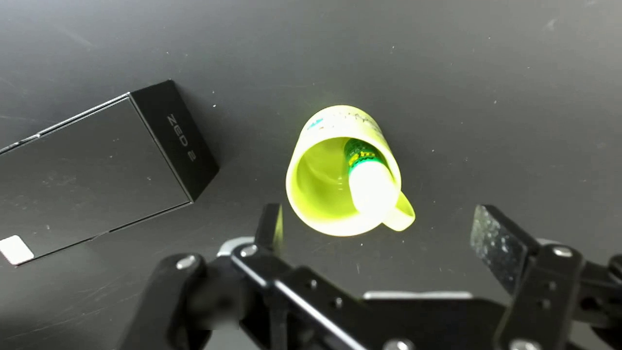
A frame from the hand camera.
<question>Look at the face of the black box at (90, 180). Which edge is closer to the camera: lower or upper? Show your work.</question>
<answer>Normal (right, down, forward): x=-0.05, y=0.39, z=-0.92
Result: Upper.</answer>
